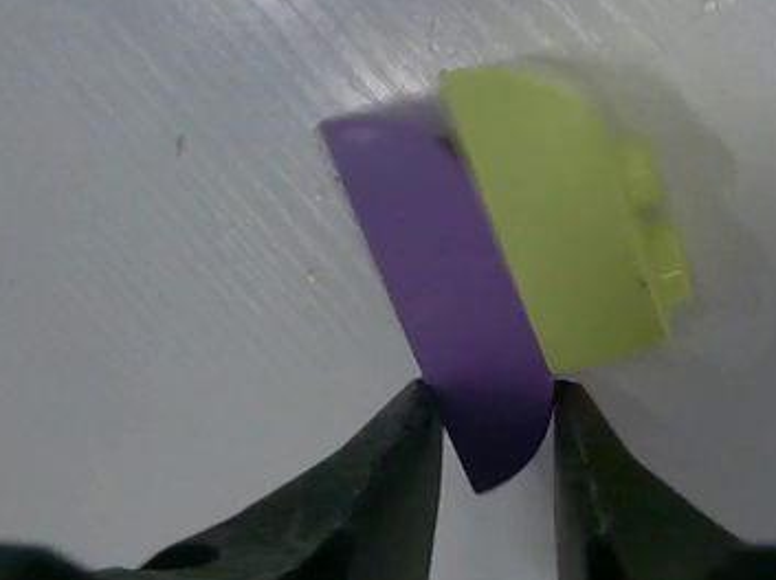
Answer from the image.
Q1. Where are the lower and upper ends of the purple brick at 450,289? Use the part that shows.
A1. 527,474 and 373,102

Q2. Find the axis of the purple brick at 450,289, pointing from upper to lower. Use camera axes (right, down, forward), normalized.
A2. (0.39, 0.91, 0.14)

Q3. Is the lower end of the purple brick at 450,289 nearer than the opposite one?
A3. no

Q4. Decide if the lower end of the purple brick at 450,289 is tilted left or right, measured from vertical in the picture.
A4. right

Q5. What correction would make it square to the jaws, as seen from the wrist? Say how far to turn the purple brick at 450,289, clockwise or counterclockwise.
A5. turn it clockwise by 26 degrees

